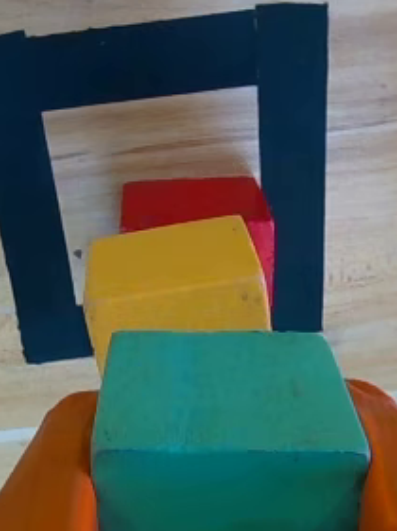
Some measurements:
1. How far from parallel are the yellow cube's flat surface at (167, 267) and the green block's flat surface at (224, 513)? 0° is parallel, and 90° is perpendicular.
82°.
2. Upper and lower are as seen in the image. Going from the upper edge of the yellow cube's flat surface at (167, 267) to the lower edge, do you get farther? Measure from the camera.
No.
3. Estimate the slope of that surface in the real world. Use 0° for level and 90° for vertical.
83°.
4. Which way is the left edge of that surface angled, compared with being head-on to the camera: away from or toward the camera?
Away from the camera.
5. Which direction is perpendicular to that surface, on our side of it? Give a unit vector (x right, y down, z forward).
(-0.17, -0.84, -0.51)
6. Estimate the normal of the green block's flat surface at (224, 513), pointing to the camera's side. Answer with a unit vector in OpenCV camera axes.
(0.02, 0.39, -0.92)
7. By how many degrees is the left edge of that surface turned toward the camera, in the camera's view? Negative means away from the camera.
3
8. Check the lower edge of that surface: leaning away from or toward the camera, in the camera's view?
Away from the camera.
